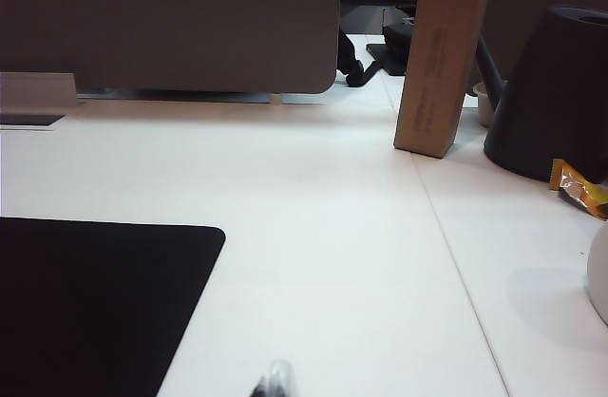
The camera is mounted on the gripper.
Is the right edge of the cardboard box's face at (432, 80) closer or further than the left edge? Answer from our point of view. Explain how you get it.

Normal (right, down, forward): [-0.47, 0.41, -0.78]
Result: closer

